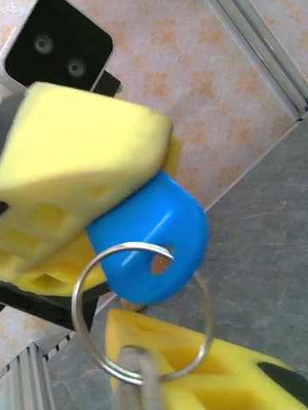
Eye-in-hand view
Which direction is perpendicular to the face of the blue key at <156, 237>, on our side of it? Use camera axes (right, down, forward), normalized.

[-0.64, -0.41, -0.65]

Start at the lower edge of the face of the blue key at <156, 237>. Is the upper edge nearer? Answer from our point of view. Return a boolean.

False

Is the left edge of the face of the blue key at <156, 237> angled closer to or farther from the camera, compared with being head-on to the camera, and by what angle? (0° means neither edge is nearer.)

Farther from the camera by 43°

